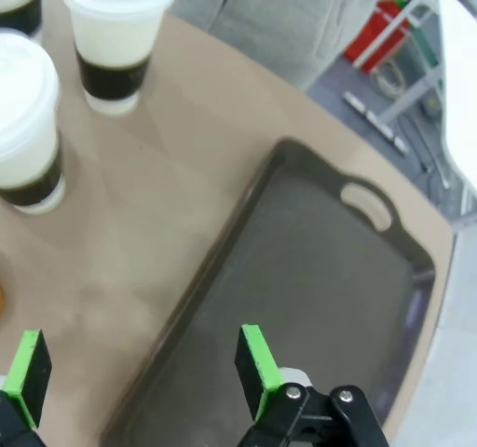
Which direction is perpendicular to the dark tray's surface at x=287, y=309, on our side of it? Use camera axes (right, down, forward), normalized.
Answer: x=0.36, y=-0.24, z=-0.90
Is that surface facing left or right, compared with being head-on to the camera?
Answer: right
